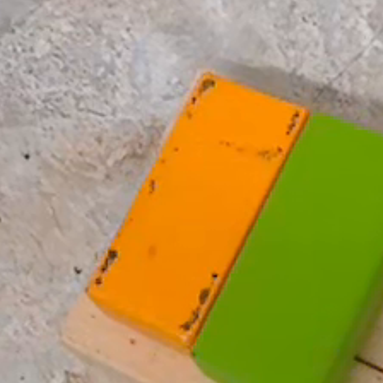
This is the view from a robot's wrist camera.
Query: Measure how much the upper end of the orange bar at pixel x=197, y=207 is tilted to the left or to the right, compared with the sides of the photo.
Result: 28° to the right.
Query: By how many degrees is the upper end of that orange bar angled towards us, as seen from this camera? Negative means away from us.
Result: -16
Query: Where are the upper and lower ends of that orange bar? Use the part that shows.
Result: x=263, y=83 and x=131, y=331
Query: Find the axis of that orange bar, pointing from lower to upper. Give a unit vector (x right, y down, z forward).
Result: x=0.48, y=-0.84, z=0.27
